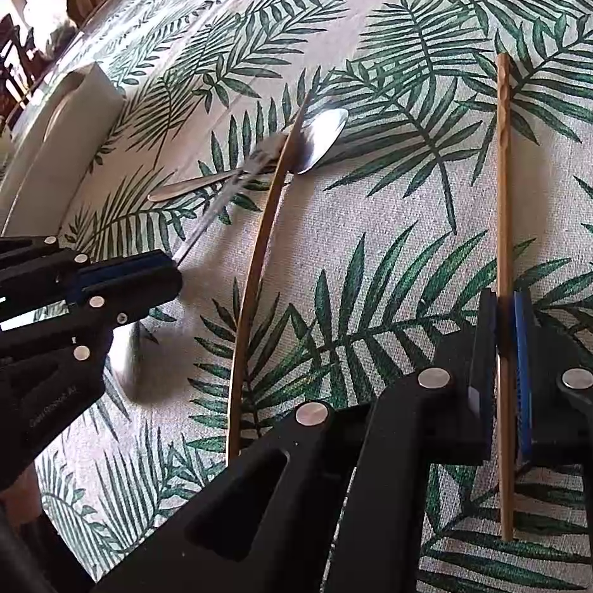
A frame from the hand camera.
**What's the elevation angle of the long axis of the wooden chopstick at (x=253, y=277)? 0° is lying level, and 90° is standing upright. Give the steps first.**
Ends: upper (x=310, y=94); lower (x=233, y=466)
Axis, lower to upper (right, down, forward): (0.19, -0.95, 0.23)
Up: (-0.49, -0.30, -0.82)
Result: 0°.

